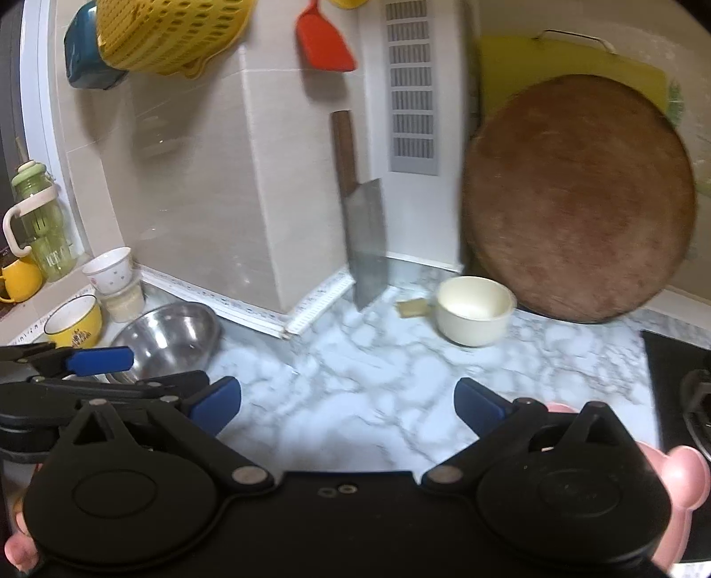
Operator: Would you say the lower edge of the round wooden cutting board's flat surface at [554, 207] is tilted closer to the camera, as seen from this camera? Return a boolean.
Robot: False
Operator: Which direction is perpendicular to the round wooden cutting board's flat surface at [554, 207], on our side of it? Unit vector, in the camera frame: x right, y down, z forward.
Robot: [-0.40, 0.54, -0.74]
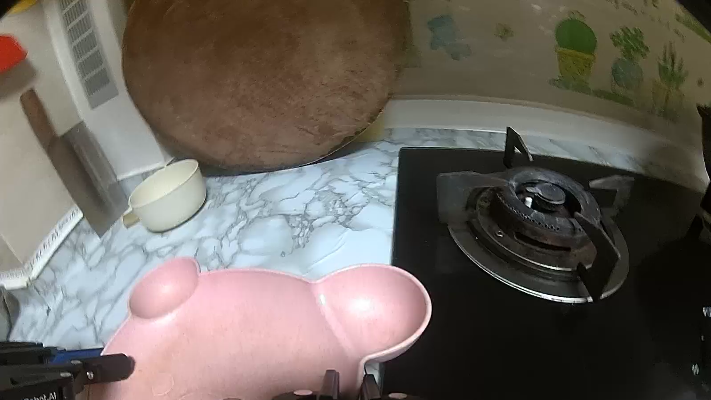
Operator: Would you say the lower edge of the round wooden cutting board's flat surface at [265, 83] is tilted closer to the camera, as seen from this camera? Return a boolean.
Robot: False
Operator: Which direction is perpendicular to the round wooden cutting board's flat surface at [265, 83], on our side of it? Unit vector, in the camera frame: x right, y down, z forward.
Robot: [-0.02, 0.59, -0.81]
